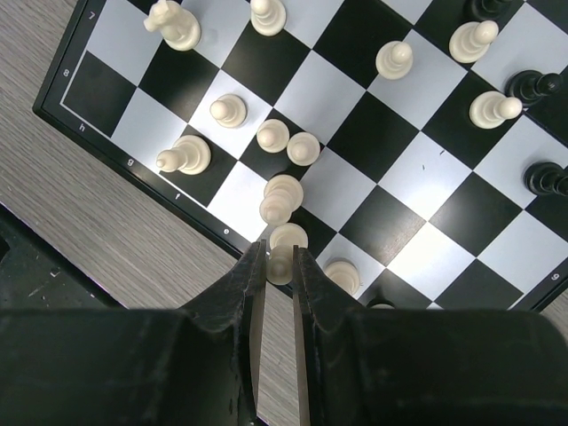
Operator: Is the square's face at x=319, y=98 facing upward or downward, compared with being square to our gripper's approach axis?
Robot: up
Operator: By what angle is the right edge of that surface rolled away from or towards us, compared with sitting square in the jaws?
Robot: 8 degrees towards
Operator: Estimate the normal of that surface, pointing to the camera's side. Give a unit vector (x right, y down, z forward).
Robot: (-0.14, 0.25, -0.96)
